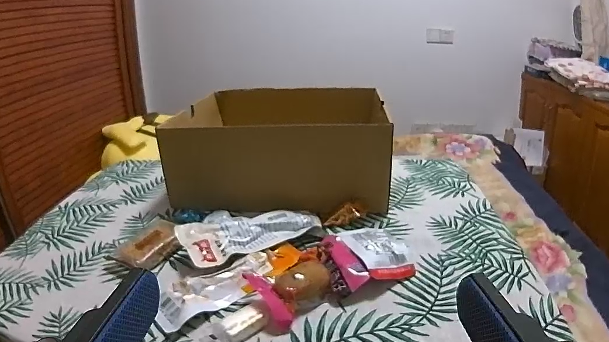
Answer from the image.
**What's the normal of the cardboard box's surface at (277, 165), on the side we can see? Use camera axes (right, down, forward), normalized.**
x=-0.10, y=0.44, z=-0.89

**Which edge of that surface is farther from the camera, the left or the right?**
The left edge

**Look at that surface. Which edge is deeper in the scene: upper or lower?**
The lower edge

